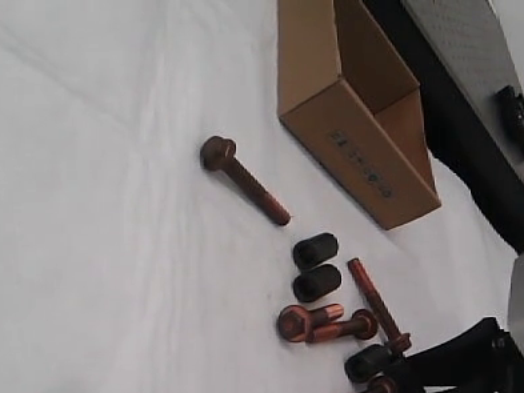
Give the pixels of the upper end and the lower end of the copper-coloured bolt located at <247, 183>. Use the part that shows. <206, 141> and <286, 223>
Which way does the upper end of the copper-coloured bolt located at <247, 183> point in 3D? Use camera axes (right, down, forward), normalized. x=-0.52, y=-0.53, z=-0.67
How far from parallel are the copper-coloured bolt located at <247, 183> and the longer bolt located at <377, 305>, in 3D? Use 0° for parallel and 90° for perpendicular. 51 deg
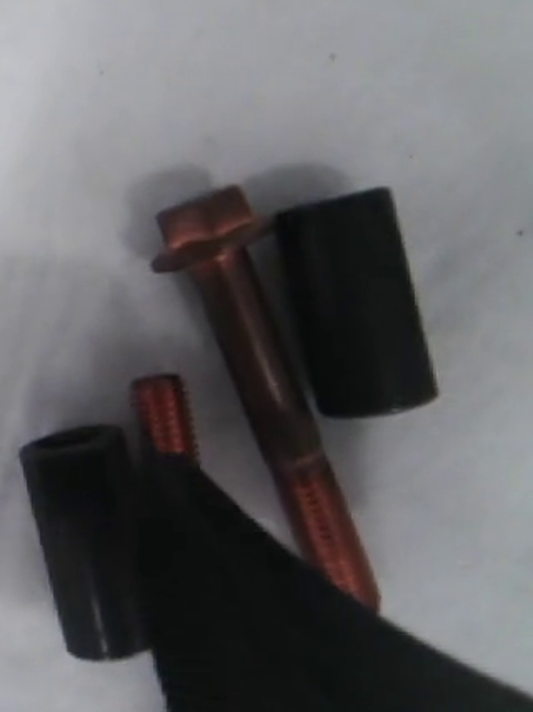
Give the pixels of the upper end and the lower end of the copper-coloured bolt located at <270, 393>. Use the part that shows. <196, 199> and <355, 612>
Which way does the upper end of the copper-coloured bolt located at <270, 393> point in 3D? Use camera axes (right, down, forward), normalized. x=-0.33, y=-0.92, z=-0.20
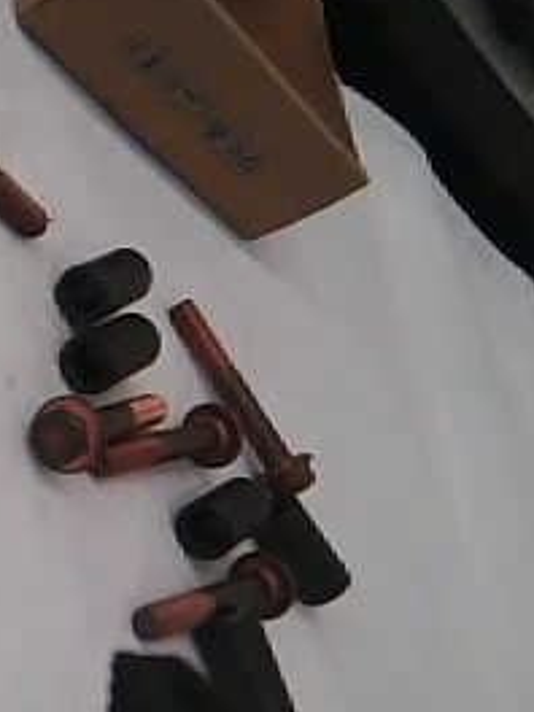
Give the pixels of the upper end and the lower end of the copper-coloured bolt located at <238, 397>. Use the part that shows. <177, 305> and <300, 493>
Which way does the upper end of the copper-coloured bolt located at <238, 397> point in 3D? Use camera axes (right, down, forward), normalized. x=-0.53, y=-0.85, z=-0.08
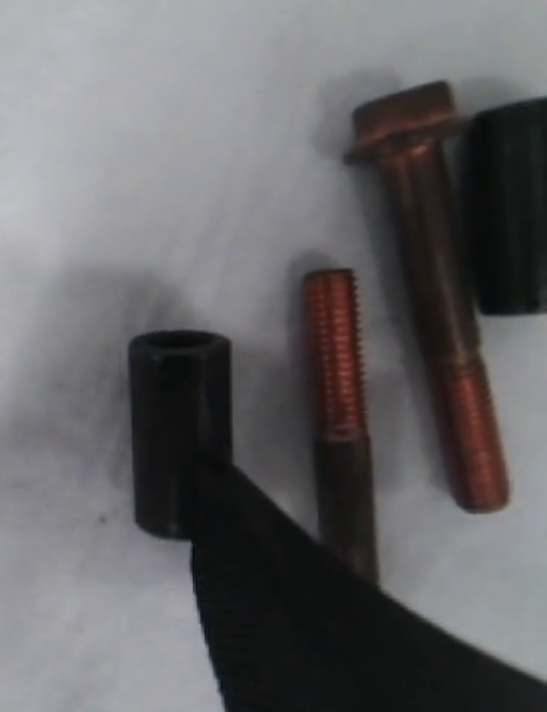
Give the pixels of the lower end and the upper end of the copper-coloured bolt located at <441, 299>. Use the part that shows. <485, 512> and <399, 92>
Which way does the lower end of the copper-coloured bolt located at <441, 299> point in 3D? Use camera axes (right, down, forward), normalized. x=0.21, y=0.96, z=0.21
